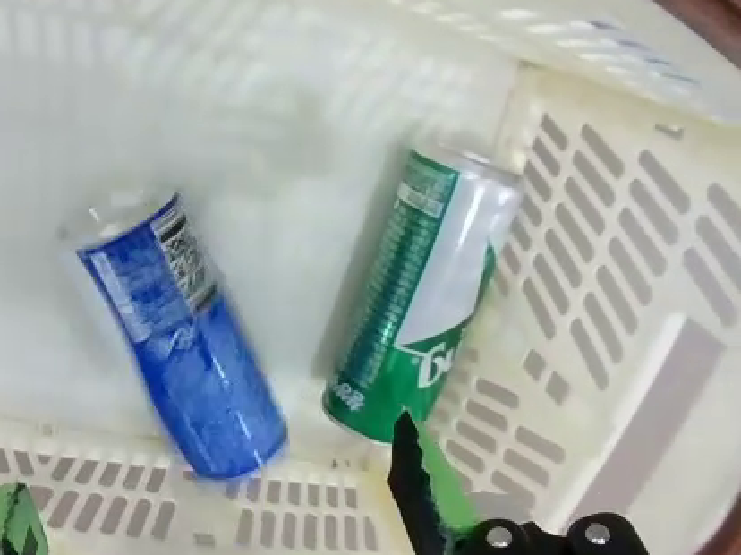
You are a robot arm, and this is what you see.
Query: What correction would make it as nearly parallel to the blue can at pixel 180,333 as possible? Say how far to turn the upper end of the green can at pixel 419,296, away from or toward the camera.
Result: Turn it 12 deg toward the camera
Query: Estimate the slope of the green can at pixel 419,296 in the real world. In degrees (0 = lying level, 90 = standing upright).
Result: 1 deg
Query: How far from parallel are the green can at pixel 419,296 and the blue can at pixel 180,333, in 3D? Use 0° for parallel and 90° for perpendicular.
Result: 37 deg
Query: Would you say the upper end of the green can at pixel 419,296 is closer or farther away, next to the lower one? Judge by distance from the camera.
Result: Closer
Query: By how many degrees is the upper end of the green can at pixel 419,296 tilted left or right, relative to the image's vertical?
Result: 22 deg right
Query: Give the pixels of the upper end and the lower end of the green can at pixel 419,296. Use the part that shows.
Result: 471,154 and 360,435
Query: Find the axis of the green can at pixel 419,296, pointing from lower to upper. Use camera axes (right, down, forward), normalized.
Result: x=0.33, y=-0.90, z=-0.29
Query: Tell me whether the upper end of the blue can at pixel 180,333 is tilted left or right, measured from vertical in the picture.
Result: Left
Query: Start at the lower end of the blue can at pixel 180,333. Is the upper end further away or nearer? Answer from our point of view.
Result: Nearer
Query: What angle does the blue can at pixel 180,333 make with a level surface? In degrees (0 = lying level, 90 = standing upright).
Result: 5 deg
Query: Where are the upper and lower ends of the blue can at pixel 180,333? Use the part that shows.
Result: 111,191 and 250,475
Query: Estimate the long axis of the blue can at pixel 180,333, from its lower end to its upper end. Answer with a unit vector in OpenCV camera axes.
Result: x=-0.28, y=-0.85, z=-0.44
